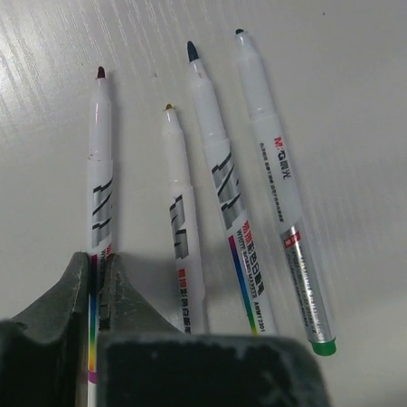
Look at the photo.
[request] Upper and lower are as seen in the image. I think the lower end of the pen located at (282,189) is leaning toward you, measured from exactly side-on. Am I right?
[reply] no
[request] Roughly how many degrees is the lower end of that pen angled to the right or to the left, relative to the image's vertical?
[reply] 15 deg right
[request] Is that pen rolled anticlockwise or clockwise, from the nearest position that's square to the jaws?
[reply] anticlockwise
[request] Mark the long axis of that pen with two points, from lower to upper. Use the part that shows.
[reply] (325,355) and (239,29)
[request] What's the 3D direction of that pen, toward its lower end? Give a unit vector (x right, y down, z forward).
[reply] (0.29, 0.93, 0.22)
